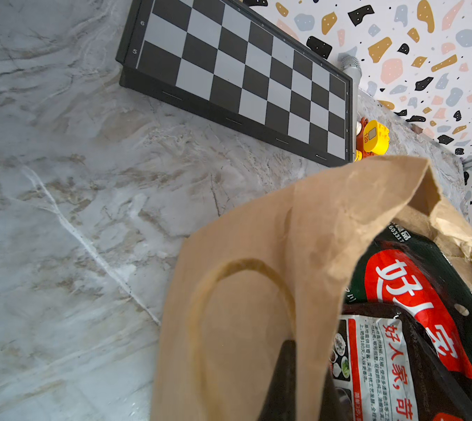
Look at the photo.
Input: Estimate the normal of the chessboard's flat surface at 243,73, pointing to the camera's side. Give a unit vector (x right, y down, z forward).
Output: (0.30, -0.20, -0.93)
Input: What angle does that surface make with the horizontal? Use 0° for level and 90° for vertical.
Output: 0 degrees
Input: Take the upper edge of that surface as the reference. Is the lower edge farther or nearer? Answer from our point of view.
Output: nearer
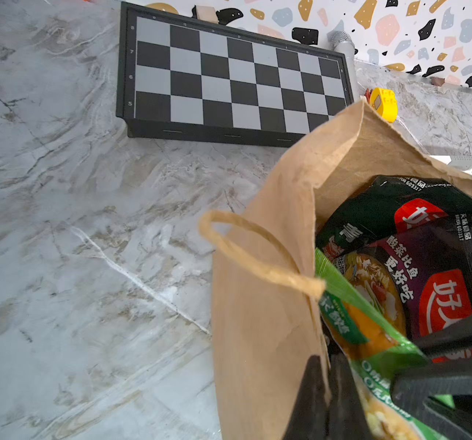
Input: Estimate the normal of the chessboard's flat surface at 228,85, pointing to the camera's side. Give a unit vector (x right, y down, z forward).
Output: (0.02, -0.30, -0.95)
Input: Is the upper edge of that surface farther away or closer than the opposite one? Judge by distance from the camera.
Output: farther away
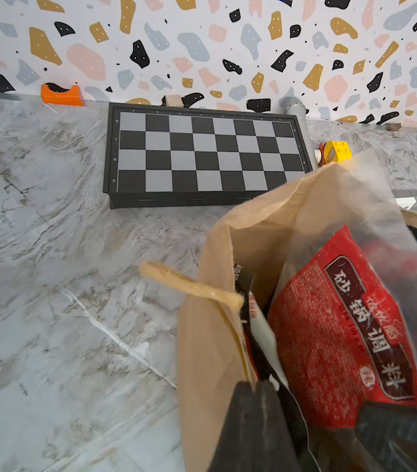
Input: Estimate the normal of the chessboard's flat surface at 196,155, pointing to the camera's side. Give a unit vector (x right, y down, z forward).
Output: (0.06, -0.46, -0.89)
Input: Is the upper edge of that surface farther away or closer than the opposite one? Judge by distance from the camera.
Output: farther away
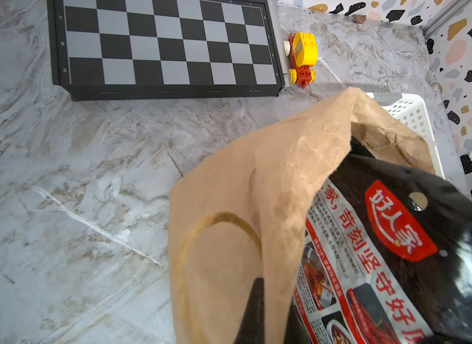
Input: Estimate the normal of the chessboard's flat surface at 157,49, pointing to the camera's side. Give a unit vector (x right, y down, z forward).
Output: (0.14, -0.19, -0.97)
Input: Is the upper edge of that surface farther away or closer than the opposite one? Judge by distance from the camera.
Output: farther away
